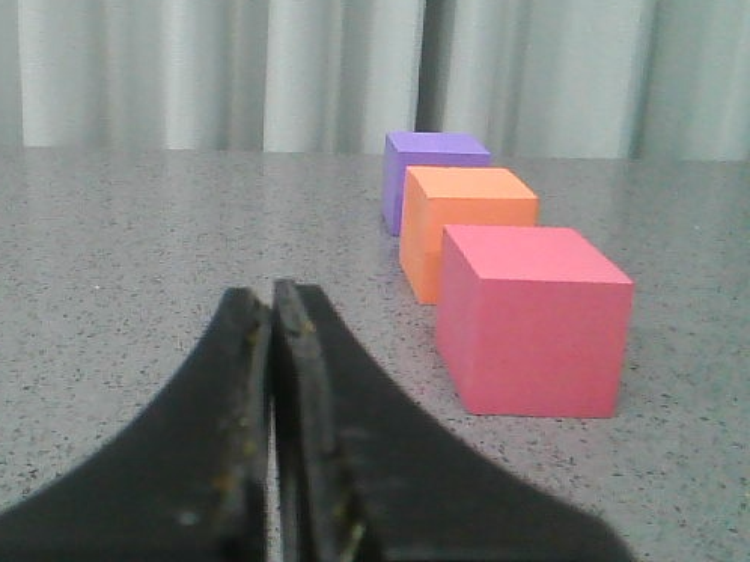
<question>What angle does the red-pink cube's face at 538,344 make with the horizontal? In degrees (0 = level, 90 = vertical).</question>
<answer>90 deg.</answer>
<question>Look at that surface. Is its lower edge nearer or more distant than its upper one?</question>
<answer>More distant.</answer>
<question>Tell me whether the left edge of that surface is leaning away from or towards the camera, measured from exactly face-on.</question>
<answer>Towards.</answer>
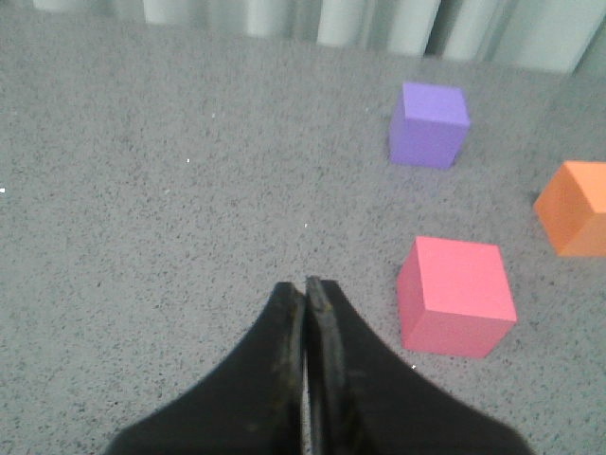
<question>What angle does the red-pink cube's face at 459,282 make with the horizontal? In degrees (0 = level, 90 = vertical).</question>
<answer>1 deg.</answer>
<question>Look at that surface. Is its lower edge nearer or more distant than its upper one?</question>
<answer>Nearer.</answer>
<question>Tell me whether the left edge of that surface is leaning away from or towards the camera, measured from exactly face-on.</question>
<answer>Towards.</answer>
